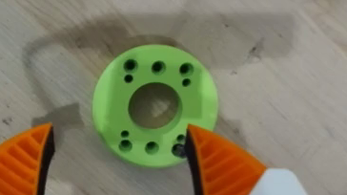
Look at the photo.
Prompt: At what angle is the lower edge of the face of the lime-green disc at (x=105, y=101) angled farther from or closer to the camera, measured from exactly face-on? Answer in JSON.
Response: {"direction": "farther", "degrees": 11}

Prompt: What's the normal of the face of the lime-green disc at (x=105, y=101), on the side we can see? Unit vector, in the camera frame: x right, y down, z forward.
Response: x=0.16, y=0.18, z=-0.97

